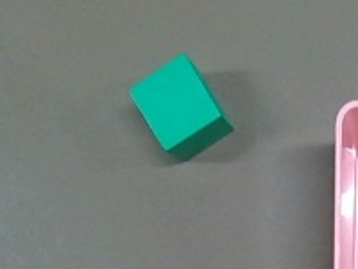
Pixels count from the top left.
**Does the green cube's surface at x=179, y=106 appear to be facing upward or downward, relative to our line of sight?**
Up.

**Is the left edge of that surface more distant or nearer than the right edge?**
More distant.

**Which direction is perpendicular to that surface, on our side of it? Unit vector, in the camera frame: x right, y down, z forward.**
[-0.26, -0.15, -0.95]

